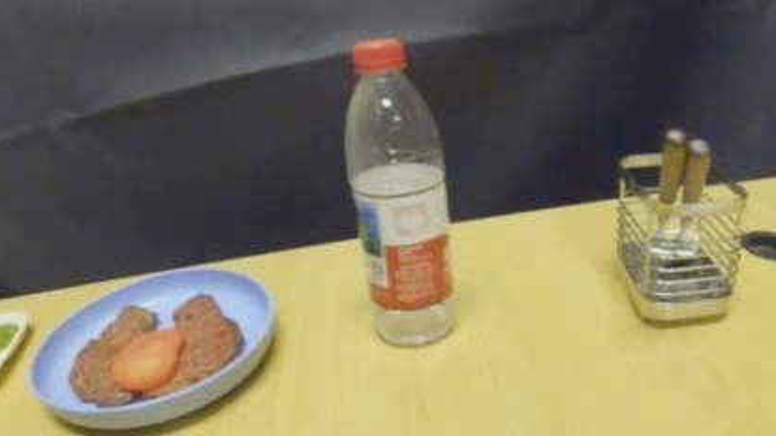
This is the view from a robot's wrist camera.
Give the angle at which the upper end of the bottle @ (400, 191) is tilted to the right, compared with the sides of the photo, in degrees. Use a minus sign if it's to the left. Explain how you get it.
Ends: upper (373, 39); lower (419, 345)
Result: -9
